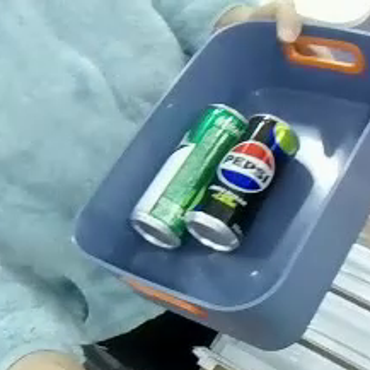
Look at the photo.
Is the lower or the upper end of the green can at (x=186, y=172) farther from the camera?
The upper end.
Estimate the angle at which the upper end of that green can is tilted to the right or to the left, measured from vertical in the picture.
34° to the right.
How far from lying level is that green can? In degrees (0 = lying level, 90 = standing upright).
4°.
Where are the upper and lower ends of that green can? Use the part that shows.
(x=231, y=107) and (x=144, y=238)
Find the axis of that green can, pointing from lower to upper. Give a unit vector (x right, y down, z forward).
[0.52, -0.81, 0.28]
